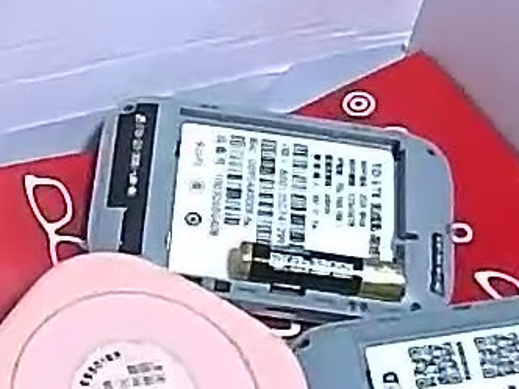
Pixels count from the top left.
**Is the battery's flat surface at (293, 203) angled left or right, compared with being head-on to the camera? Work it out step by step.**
Normal (right, down, forward): (0.15, -0.56, -0.82)
Result: Right.

